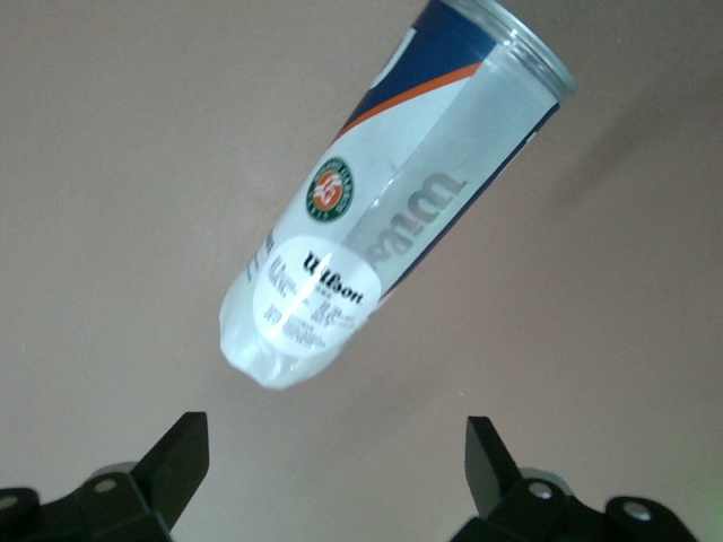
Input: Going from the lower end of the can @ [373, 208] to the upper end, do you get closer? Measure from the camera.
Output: yes
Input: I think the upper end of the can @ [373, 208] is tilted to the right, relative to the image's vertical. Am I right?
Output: yes
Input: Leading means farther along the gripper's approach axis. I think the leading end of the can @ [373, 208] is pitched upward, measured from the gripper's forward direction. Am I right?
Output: no
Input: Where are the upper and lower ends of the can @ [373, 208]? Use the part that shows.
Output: [514, 16] and [249, 378]
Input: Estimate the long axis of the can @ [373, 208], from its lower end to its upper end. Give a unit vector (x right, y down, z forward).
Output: (0.56, -0.73, -0.39)
